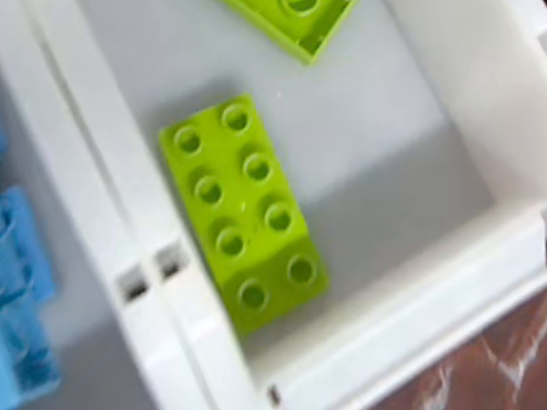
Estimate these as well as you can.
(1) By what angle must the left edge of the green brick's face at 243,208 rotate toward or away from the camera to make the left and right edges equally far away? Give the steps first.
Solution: Normal (right, down, forward): x=0.11, y=-0.14, z=-0.98
Result: turn it away from the camera by 4 degrees
